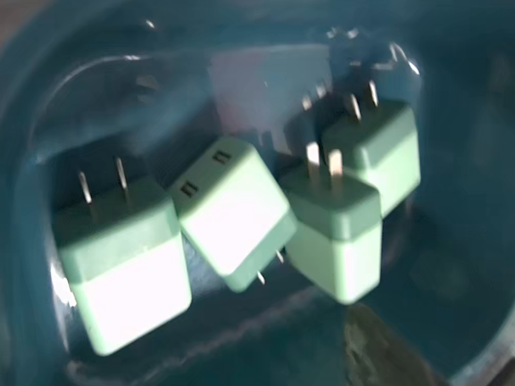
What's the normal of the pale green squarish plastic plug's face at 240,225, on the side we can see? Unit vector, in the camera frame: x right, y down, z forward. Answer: [0.56, 0.28, -0.78]
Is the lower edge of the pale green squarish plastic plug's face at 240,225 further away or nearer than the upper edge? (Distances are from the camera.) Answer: further away
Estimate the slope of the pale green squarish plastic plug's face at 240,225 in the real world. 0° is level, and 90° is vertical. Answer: 5 degrees
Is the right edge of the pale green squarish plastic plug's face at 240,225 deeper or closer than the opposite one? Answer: deeper
